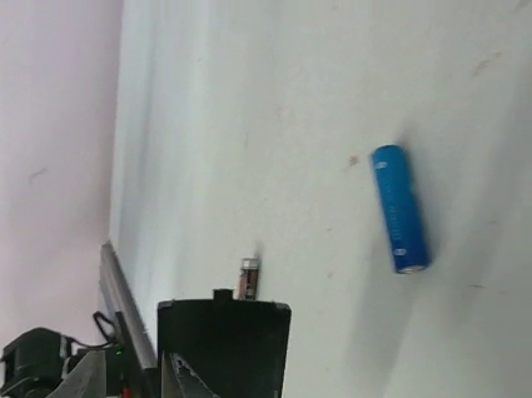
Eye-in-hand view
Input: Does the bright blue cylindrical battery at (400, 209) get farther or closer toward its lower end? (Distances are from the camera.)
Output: Closer
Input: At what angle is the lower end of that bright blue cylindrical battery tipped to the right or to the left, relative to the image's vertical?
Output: Right by 12 degrees
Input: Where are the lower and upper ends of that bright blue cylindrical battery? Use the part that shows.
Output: (413, 272) and (385, 145)
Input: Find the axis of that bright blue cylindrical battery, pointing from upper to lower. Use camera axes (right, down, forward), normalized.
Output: [0.15, 0.90, -0.41]
